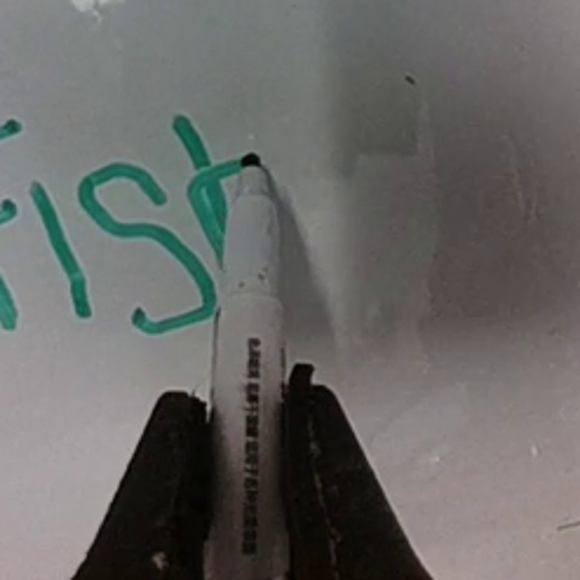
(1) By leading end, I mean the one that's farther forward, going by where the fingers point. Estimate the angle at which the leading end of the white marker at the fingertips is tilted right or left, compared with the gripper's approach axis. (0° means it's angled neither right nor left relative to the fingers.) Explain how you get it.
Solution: Ends: upper 257,156; lower 240,579
Axis, lower to upper (right, down, forward): x=-0.02, y=-0.61, z=0.79
Fingers: x=-0.05, y=-0.71, z=0.70
Result: 2 degrees right.
